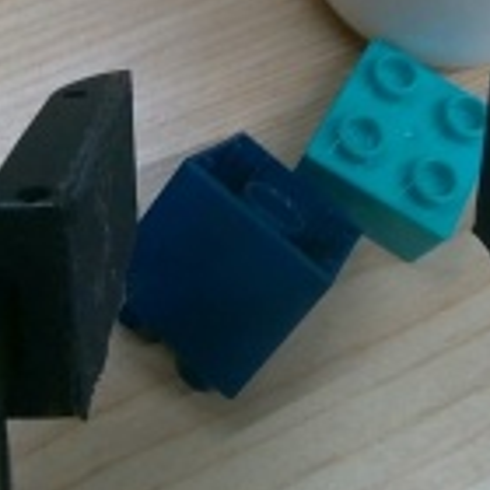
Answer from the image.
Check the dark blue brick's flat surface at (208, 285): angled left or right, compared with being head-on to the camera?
left
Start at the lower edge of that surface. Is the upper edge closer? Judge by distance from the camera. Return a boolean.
true
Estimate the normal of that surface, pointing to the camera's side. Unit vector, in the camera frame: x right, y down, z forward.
[-0.28, 0.33, -0.90]
